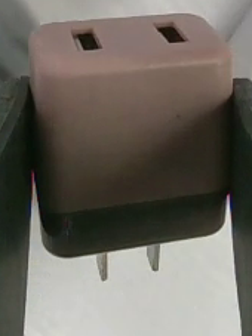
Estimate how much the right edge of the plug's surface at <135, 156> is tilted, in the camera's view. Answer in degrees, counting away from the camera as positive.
15
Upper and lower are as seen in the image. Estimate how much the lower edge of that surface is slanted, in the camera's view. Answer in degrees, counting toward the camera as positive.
-33
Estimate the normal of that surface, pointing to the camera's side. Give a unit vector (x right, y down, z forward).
[0.20, 0.54, -0.82]
